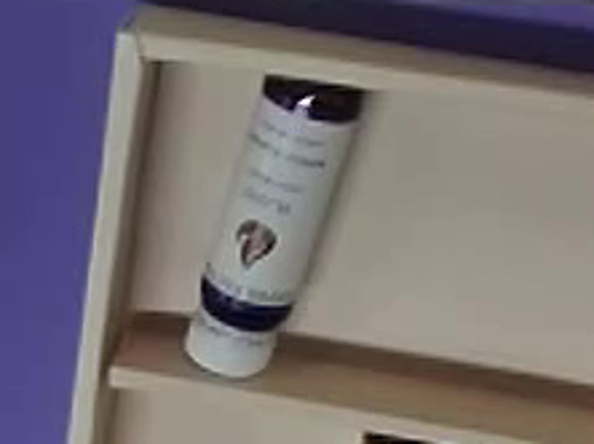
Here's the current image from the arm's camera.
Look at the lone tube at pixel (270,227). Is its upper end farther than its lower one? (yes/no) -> no
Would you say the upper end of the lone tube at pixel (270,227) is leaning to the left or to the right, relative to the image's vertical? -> to the right
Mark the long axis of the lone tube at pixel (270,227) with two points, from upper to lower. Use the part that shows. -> (322,77) and (219,376)
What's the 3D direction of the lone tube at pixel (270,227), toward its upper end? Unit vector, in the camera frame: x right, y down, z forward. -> [0.30, -0.87, -0.40]
